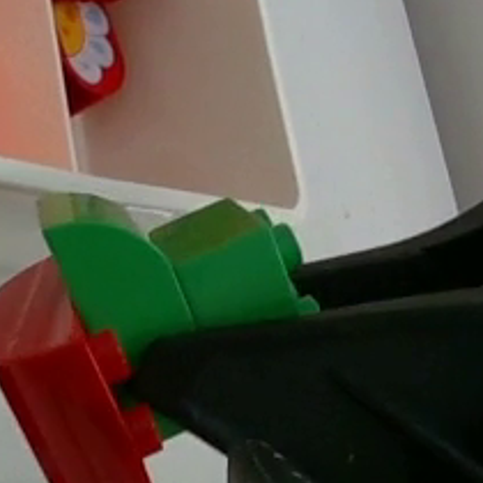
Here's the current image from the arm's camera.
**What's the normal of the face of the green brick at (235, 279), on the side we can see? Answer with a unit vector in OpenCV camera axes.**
(0.15, 0.09, -0.98)

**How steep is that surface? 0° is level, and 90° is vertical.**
51 degrees

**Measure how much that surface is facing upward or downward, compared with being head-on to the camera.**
7 degrees down

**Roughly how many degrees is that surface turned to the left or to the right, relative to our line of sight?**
8 degrees right

